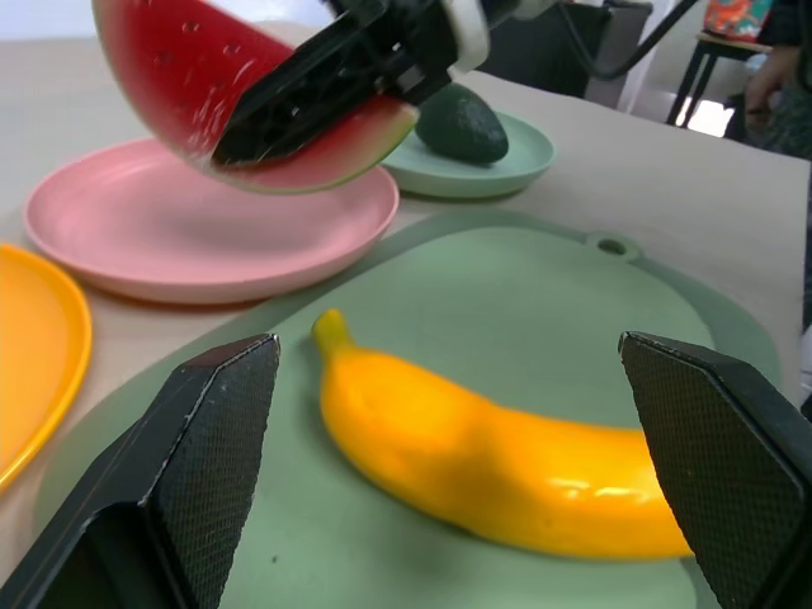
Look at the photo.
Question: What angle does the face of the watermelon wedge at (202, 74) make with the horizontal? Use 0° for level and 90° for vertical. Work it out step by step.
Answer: Normal (right, down, forward): (-0.07, 0.26, -0.96)
Up: (0.11, -0.80, -0.59)
Result: 70°.

